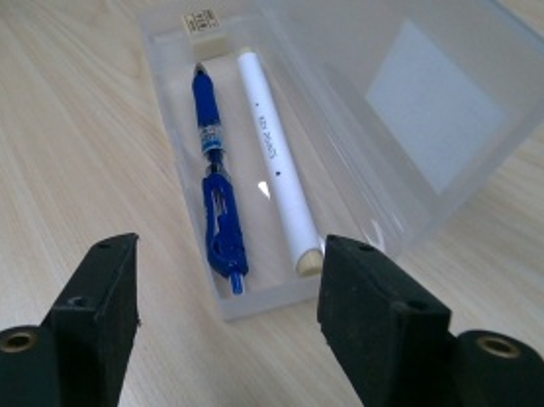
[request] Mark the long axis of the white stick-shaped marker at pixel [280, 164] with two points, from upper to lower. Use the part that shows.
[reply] [245, 49] and [312, 274]
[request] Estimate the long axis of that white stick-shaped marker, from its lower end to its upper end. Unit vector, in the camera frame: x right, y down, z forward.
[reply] x=-0.21, y=-0.78, z=0.59
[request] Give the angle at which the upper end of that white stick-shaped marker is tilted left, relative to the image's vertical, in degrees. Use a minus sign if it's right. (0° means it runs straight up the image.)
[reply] 17
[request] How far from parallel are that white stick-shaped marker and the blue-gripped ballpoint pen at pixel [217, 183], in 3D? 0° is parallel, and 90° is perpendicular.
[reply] 2°.
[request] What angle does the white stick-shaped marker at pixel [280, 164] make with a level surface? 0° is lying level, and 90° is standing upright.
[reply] 0°.
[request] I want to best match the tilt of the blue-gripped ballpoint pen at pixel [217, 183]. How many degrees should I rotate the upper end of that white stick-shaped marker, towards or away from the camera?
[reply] Turn it away from the camera by 1°.
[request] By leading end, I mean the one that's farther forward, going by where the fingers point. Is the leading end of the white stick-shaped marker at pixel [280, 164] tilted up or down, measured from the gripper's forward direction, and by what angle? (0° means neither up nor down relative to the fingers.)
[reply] Up by 38°.
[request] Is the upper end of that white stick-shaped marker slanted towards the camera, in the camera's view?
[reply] No.
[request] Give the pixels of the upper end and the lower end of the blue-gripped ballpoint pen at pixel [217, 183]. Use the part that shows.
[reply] [200, 64] and [232, 295]
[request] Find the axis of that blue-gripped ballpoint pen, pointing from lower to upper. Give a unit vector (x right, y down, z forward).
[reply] x=-0.18, y=-0.78, z=0.60
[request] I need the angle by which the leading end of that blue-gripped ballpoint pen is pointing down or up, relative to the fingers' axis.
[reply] Up by 37°.
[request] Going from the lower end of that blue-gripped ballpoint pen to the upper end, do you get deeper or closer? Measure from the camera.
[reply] Deeper.
